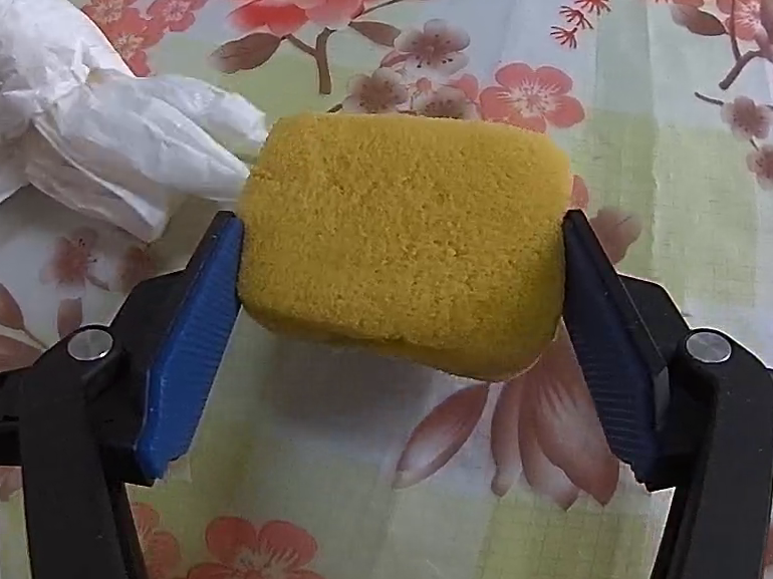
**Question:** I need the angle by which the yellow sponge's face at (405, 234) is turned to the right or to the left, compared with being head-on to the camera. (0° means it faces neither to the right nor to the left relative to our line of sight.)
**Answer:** To the left by 4°

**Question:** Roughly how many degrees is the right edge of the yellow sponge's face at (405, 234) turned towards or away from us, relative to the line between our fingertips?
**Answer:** Towards us by 5°

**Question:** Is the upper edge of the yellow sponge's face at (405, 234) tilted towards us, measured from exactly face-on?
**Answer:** No

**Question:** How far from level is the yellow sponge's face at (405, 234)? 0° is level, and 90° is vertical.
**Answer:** 3°

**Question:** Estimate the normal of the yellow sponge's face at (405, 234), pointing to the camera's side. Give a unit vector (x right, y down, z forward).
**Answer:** (-0.09, -0.31, -0.95)

